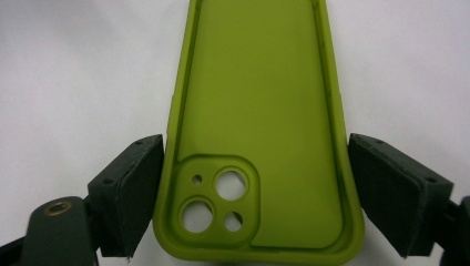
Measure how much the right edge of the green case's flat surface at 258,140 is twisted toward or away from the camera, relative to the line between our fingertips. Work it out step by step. Normal (right, down, forward): [0.00, -0.40, -0.92]
Line between the fingertips: [1.00, 0.01, 0.01]
Result: 0°.
